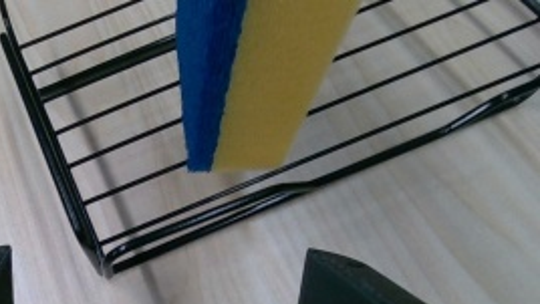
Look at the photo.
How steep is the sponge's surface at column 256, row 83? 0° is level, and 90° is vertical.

83°.

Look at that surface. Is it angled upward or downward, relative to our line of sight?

Downward.

